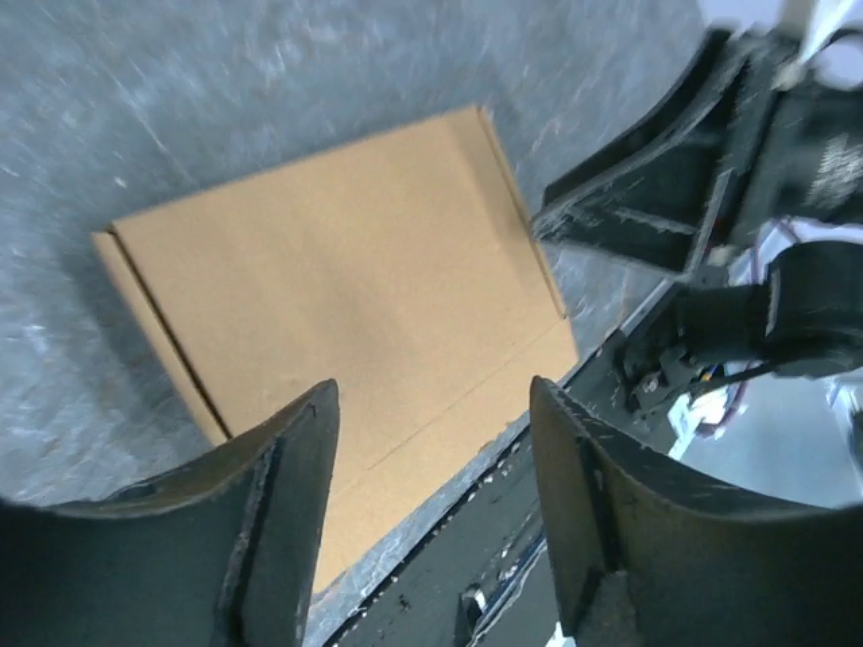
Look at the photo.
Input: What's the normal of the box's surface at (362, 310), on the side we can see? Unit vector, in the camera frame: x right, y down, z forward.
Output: (0.58, -0.08, -0.81)
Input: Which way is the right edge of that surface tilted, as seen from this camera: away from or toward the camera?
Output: away
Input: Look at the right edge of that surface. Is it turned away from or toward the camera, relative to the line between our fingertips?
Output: away
